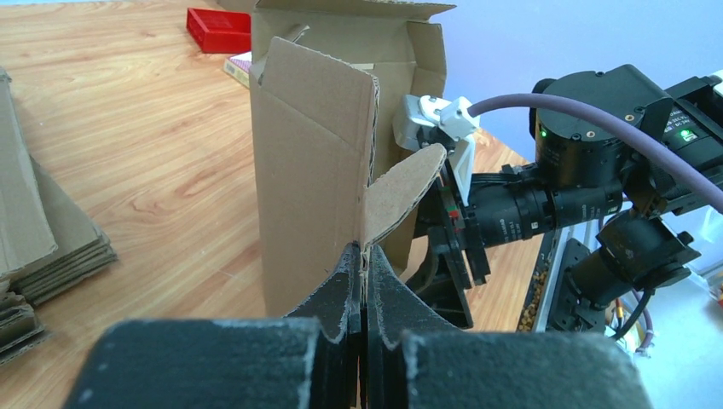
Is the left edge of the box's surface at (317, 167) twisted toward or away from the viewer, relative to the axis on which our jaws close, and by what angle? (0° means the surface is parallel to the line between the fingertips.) away by 51°
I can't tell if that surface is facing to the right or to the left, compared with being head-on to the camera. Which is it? left
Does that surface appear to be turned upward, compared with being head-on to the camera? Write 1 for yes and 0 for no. 0
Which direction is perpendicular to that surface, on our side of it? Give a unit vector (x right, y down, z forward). (-0.78, 0.23, -0.58)
